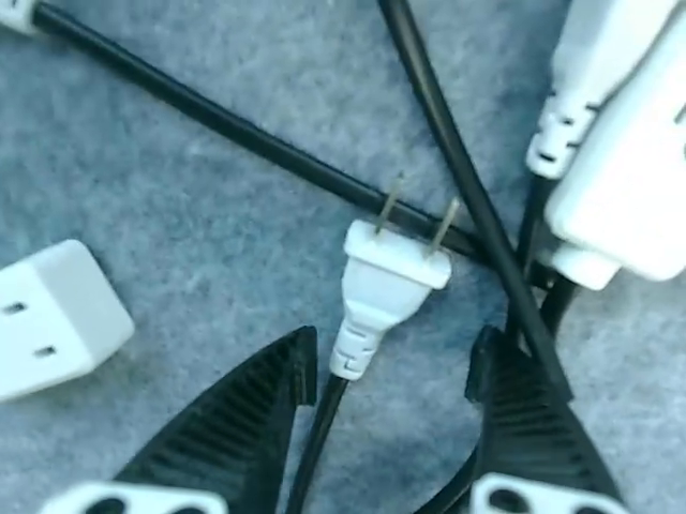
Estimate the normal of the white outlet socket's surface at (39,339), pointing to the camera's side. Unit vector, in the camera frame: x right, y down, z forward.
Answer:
(-0.09, 0.32, -0.94)
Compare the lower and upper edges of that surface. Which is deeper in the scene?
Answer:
The lower edge
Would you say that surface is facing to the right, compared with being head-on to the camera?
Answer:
No
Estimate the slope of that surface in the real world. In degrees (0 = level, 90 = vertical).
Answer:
2 degrees
